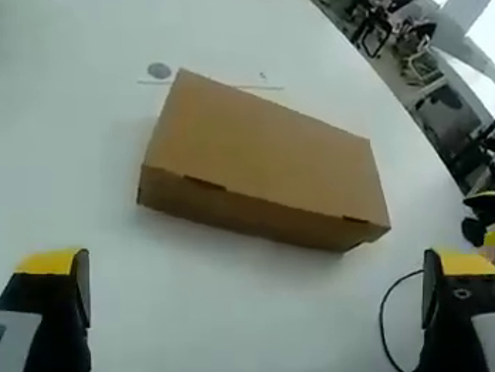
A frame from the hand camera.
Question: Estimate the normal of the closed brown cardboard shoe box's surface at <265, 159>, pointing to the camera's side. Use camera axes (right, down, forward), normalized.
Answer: [0.38, -0.49, -0.79]

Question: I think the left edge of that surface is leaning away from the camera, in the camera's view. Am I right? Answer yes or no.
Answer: no

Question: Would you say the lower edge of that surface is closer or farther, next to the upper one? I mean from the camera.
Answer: closer

